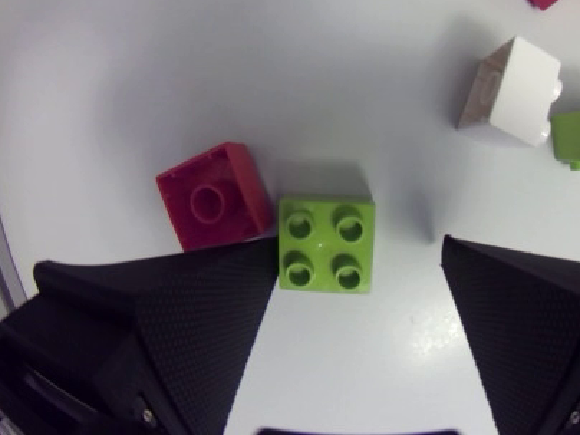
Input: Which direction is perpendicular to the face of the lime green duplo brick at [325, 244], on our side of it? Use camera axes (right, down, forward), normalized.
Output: x=-0.18, y=0.17, z=-0.97
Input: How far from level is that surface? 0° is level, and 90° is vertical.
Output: 2°
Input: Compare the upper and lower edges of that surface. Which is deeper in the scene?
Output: lower
